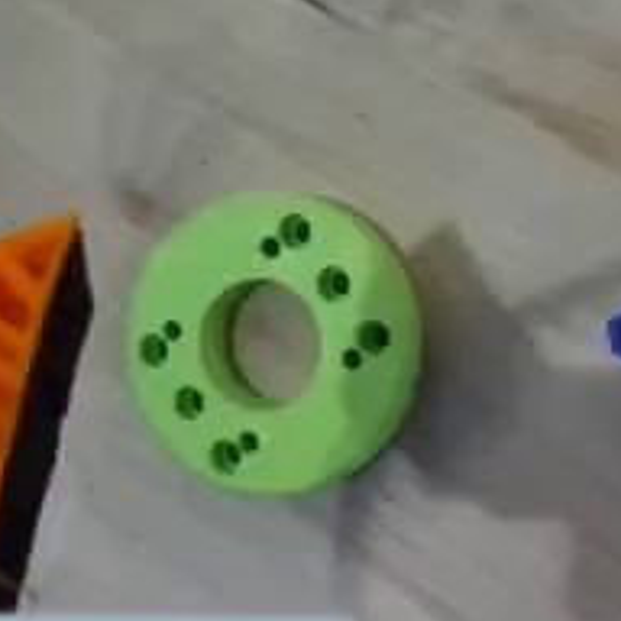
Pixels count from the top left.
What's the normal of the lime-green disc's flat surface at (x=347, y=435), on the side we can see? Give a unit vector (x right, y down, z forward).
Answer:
[-0.33, 0.04, -0.94]
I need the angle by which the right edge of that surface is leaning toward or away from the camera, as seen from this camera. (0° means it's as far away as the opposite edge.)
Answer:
Toward by 18 degrees
